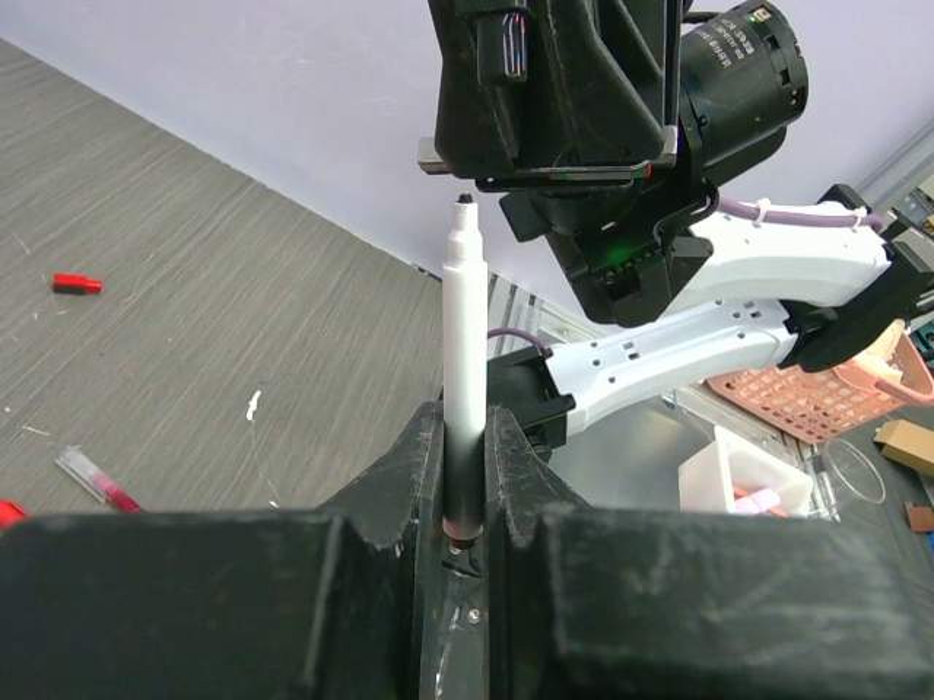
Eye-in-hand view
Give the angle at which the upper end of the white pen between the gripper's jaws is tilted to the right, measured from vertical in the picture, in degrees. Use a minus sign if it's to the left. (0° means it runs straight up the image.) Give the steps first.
Ends: upper column 467, row 194; lower column 463, row 538
Result: 1
